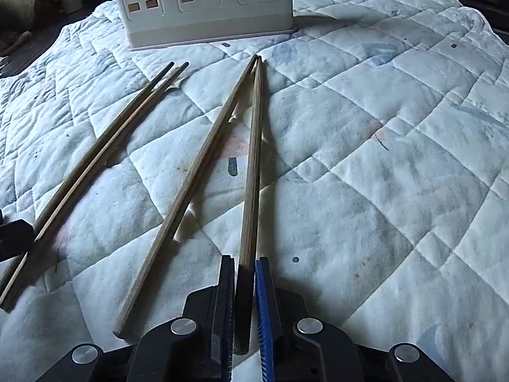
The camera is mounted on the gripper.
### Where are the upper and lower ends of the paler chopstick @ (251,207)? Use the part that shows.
(260,60) and (239,354)

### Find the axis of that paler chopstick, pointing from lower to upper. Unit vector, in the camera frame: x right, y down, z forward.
(0.05, -0.74, 0.67)

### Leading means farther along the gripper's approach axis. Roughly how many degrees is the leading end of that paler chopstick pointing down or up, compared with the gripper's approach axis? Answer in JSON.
{"direction": "up", "degrees": 32}

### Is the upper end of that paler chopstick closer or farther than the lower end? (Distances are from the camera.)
farther

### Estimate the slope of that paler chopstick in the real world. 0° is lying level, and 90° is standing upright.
2 deg

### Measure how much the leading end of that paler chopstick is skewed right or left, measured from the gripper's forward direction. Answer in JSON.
{"direction": "right", "degrees": 5}

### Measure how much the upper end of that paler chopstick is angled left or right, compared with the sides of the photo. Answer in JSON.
{"direction": "right", "degrees": 4}

